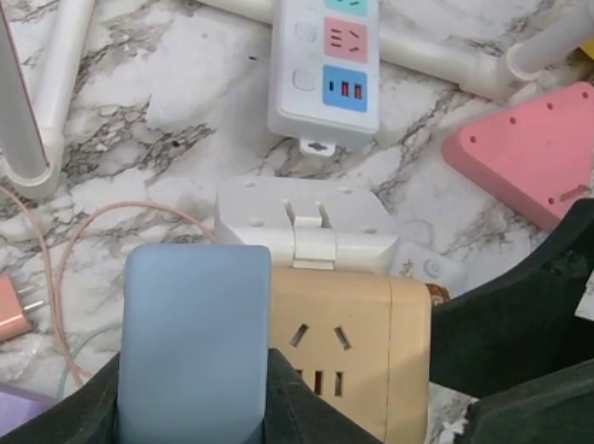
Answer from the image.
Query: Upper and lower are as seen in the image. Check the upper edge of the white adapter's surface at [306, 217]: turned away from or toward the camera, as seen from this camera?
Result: Away
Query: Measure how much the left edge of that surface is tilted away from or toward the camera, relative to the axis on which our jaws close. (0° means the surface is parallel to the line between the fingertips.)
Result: Toward by 5 deg
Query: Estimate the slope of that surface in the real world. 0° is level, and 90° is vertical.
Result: 47 deg
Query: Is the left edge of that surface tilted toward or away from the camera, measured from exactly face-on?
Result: Toward
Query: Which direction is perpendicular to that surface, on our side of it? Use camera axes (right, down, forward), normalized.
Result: (0.15, -0.87, -0.47)
